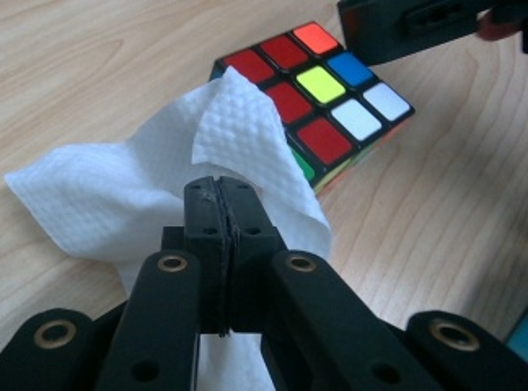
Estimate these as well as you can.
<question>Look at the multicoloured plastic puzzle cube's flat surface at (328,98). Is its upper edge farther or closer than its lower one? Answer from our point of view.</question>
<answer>farther</answer>
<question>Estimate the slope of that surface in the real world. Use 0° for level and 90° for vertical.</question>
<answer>2°</answer>
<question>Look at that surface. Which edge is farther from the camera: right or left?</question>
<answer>right</answer>
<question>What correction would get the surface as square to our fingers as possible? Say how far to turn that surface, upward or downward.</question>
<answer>turn it down by 45°</answer>
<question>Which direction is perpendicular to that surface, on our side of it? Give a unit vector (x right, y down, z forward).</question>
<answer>x=0.33, y=-0.46, z=-0.83</answer>
